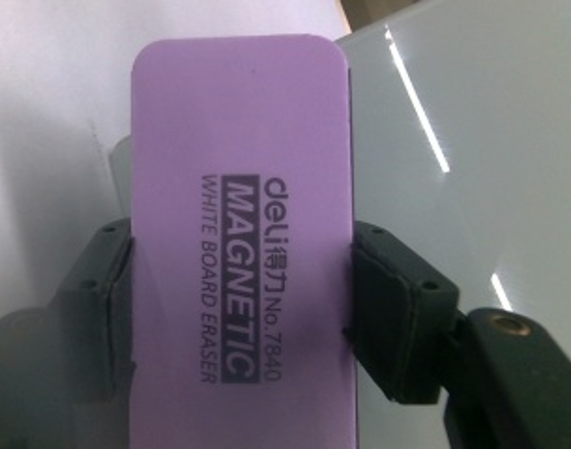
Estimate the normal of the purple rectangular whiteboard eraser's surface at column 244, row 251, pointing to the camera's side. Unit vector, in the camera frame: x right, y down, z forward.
x=0.15, y=-0.04, z=-0.99
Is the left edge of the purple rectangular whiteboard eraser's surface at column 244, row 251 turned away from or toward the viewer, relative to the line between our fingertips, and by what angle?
3° away from the viewer
